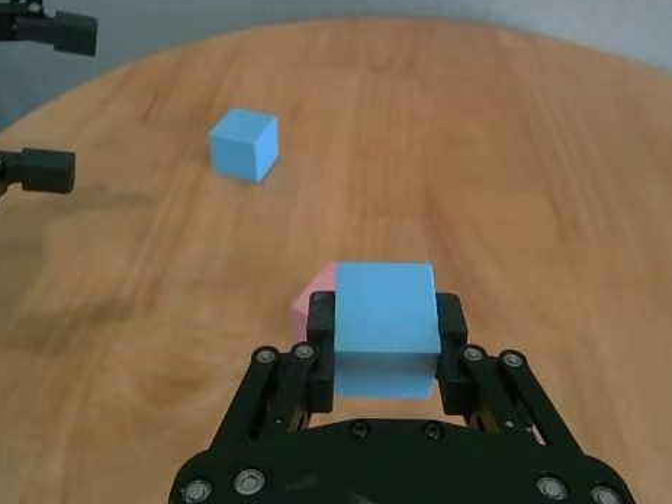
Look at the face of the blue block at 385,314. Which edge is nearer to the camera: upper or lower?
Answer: lower
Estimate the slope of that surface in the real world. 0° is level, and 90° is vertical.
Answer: 6°
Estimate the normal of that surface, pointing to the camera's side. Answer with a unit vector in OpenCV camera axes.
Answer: [0.00, -0.60, -0.80]
